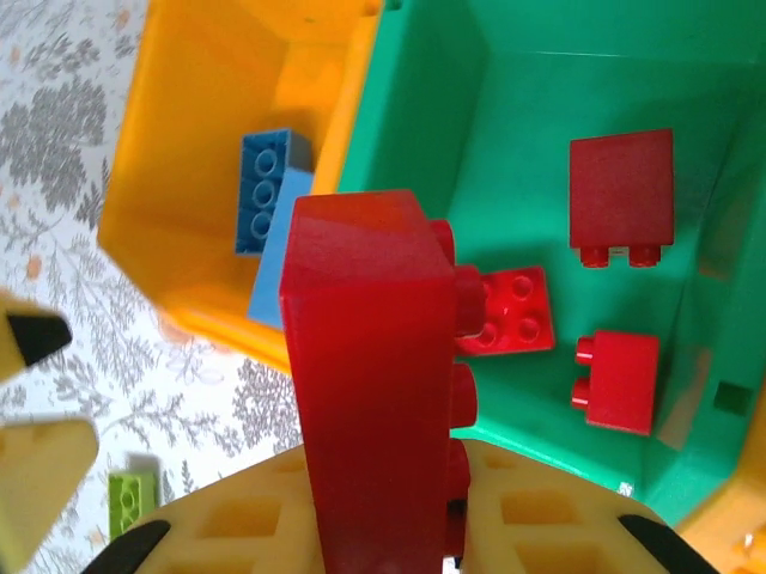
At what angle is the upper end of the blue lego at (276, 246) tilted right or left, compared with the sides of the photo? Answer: Right by 13°
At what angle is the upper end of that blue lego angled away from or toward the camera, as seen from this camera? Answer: Toward by 2°
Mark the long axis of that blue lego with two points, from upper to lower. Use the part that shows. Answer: (294, 169) and (258, 324)
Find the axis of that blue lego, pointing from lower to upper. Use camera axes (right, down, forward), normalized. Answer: [0.24, -0.97, -0.07]
